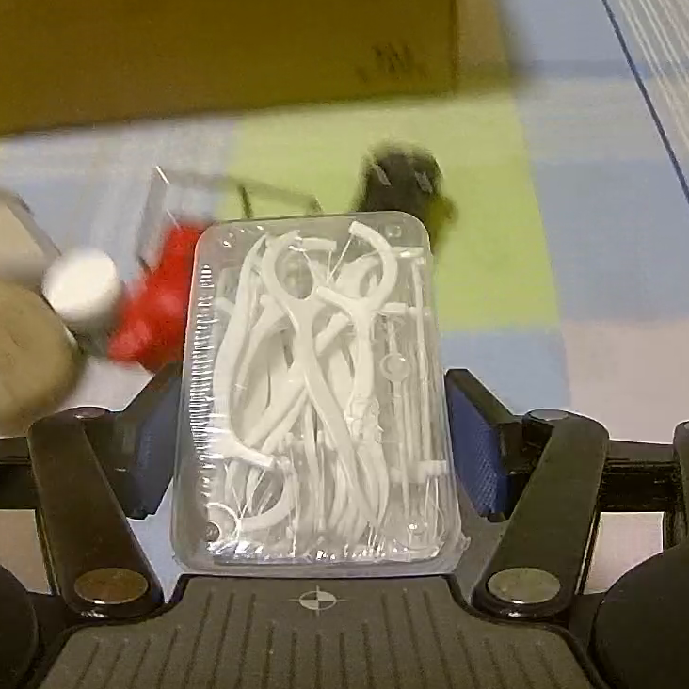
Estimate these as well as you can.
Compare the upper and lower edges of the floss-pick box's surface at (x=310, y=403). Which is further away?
The upper edge.

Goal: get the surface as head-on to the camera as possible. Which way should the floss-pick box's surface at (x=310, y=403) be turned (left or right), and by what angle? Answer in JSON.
{"turn": "right", "degrees": 5}

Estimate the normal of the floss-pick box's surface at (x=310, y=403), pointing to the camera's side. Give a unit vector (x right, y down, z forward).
[-0.04, -0.44, -0.90]

